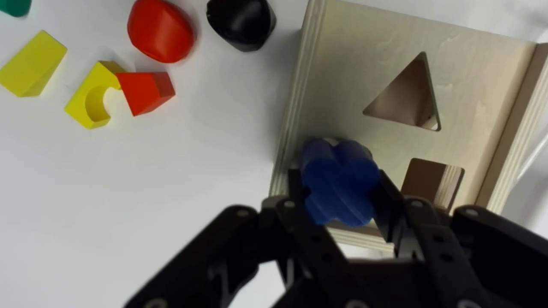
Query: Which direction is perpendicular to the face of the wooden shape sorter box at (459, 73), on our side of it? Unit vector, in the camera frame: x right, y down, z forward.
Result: [0.01, 0.28, -0.96]
